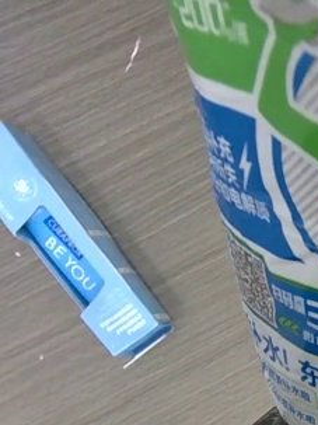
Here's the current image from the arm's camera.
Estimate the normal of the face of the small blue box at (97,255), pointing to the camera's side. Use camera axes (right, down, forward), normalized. (-0.31, -0.14, -0.94)
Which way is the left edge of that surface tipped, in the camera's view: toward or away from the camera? away from the camera
